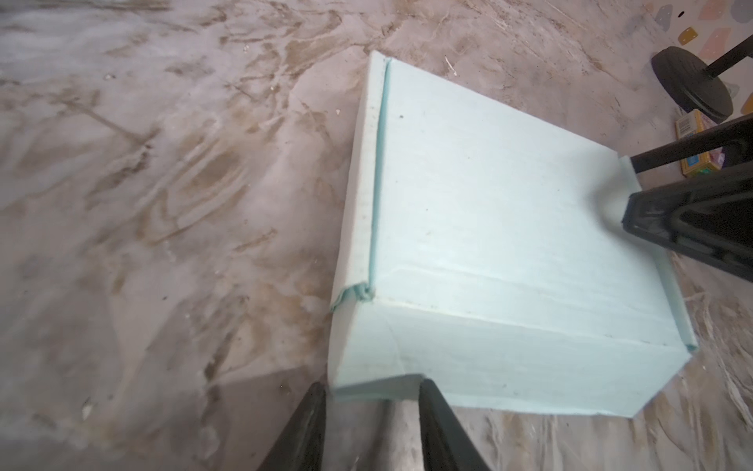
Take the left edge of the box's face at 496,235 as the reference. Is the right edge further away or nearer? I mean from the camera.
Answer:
further away
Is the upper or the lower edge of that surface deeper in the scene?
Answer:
upper
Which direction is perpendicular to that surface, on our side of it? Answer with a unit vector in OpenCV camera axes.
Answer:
x=0.31, y=-0.41, z=-0.86
